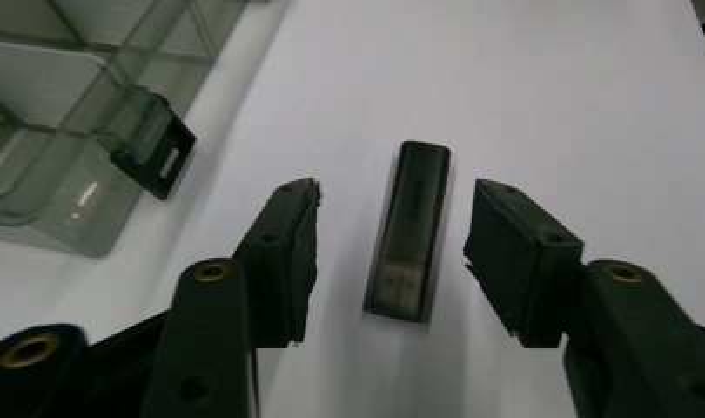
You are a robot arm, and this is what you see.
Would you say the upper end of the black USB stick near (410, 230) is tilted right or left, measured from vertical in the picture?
right
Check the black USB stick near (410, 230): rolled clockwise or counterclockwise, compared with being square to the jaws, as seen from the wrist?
clockwise
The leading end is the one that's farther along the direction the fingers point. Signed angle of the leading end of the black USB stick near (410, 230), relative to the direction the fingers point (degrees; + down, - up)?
-46
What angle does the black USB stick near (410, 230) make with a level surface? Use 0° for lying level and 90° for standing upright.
3 degrees
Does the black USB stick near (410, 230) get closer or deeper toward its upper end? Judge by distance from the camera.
deeper
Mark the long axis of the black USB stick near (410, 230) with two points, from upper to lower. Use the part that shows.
(428, 143) and (391, 318)
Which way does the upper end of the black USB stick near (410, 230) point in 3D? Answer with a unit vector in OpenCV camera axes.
[0.25, -0.87, 0.42]
